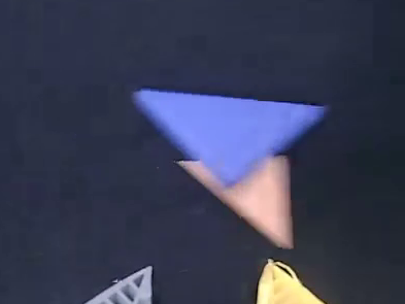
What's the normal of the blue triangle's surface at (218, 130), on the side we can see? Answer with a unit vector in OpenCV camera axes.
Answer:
[0.02, 0.03, -1.00]
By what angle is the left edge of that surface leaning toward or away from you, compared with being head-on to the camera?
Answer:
3° toward me
